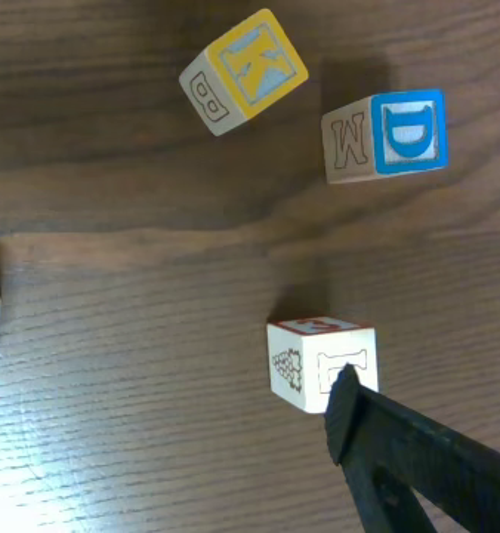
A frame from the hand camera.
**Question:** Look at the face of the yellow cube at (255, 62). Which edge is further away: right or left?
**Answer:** right

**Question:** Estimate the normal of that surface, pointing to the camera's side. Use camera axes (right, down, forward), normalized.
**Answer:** x=0.42, y=0.05, z=-0.91

